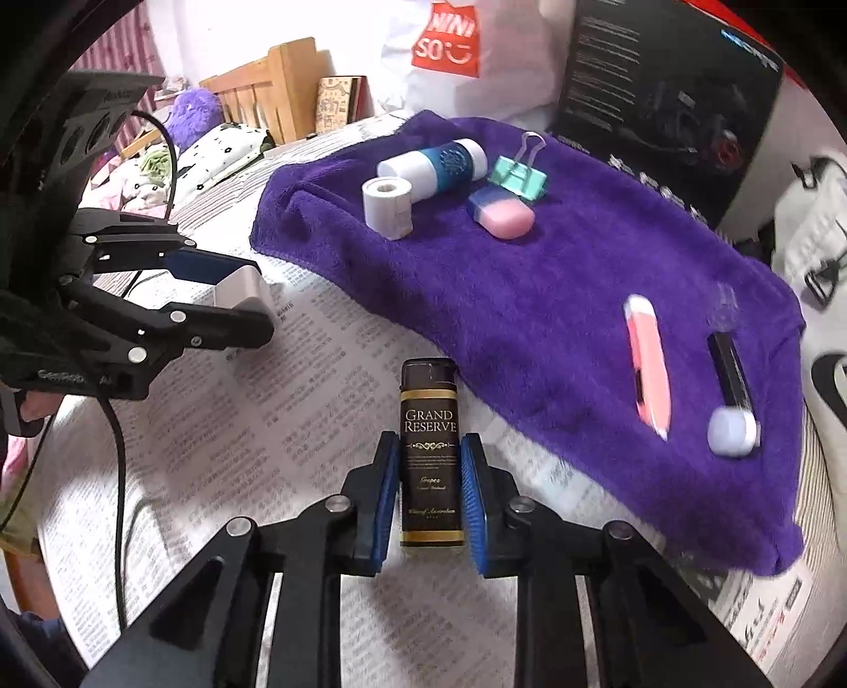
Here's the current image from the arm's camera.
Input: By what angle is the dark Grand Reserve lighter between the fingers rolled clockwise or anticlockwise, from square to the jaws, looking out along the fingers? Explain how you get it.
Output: Ends: upper (428, 358); lower (433, 546)
Axis, lower to upper (right, down, forward): [-0.02, -0.85, 0.52]
Fingers: [0.02, -0.21, 0.98]
Result: Anticlockwise by 2°
